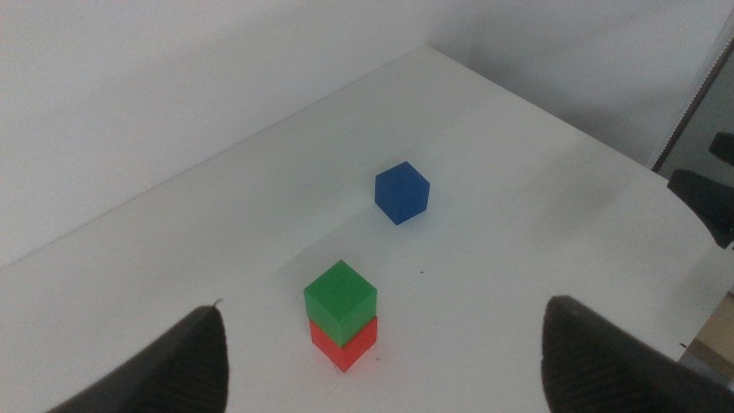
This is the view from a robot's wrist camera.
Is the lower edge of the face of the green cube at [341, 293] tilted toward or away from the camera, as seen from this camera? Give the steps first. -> Normal (right, down, forward): (-0.01, -0.61, -0.79)
Result: toward
